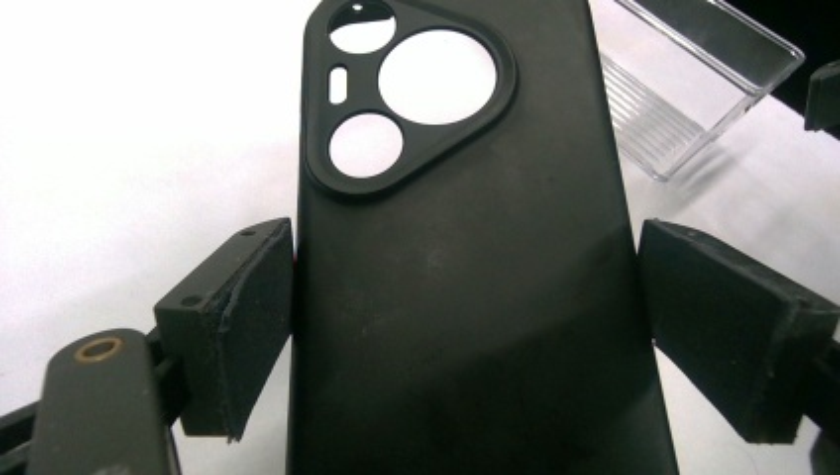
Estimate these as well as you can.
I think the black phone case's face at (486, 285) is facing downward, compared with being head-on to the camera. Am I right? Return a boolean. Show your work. Normal (right, down, forward): (-0.08, -0.25, -0.96)
Result: False
